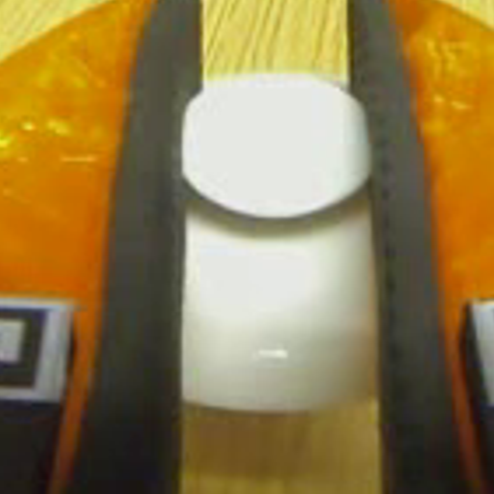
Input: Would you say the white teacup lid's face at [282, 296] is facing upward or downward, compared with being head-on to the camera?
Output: Up
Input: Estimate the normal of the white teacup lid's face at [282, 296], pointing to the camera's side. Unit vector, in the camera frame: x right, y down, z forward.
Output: [-0.01, -0.60, -0.80]
